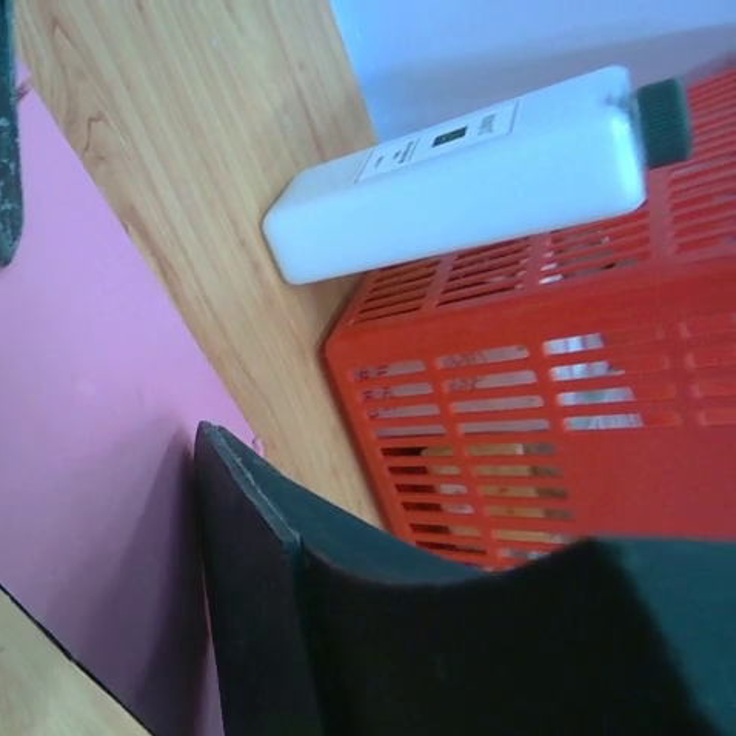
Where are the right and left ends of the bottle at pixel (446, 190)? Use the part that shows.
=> (689, 116) and (267, 244)
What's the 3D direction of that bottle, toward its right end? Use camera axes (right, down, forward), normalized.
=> x=0.93, y=-0.15, z=-0.33
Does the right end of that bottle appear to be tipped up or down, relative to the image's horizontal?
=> up
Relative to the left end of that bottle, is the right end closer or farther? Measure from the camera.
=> closer
